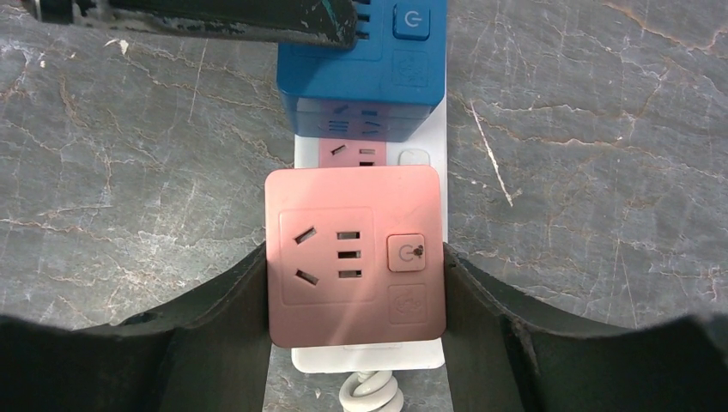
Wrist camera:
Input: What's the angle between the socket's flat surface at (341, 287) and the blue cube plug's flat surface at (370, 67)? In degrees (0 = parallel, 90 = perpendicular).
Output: 3°.
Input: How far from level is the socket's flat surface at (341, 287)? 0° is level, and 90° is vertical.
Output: 4°.
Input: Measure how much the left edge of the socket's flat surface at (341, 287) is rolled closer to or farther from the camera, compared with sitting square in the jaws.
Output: Closer by 3°.
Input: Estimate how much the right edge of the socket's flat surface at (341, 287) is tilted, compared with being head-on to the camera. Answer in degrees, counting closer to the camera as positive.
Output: 0
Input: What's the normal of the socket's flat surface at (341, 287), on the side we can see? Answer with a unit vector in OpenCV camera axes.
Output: [0.06, -0.05, -1.00]
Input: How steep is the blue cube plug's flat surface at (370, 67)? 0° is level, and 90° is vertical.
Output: 1°.
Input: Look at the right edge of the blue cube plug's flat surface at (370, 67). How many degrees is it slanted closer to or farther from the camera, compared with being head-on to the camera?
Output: Farther by 8°.
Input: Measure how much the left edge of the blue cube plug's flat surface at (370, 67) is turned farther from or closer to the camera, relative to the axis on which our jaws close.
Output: Closer by 6°.
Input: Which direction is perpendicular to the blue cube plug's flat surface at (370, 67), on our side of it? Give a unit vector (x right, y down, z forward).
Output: [0.11, -0.04, -0.99]
